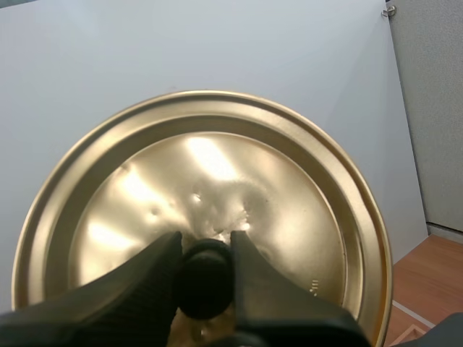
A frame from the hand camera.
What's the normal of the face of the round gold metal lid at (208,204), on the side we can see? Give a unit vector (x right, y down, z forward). [0.02, -0.10, -1.00]
